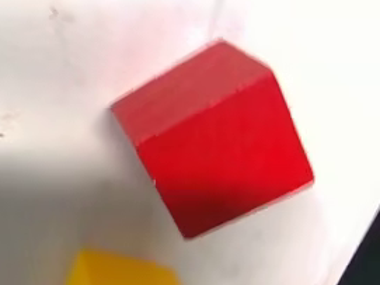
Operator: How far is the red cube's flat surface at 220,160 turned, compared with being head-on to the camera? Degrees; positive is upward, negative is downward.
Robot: -24
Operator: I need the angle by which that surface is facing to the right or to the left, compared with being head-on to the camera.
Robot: 20 deg right
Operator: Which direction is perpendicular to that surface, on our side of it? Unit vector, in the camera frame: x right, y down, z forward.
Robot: (0.28, 0.36, -0.89)
